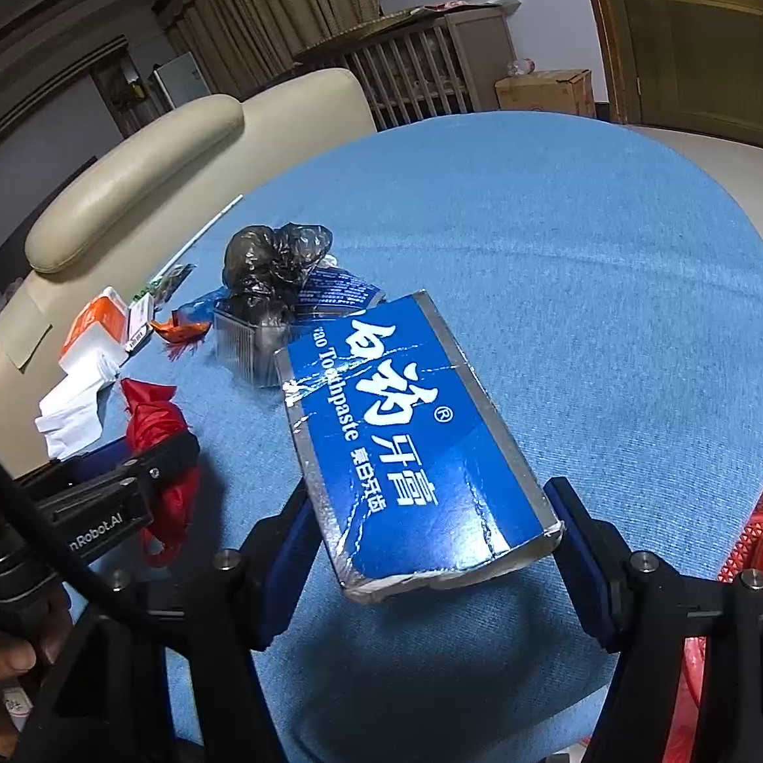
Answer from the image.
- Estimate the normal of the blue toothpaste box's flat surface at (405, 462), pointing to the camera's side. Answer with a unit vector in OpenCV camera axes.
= x=-0.15, y=-0.59, z=-0.79
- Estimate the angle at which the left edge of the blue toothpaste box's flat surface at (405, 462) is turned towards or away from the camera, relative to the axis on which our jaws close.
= away from the camera by 4 degrees
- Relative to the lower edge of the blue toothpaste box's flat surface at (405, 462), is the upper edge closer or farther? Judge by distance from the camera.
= farther
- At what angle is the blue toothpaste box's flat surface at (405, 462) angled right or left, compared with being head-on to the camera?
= left by 7 degrees
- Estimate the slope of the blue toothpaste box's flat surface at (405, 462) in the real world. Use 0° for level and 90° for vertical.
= 13 degrees
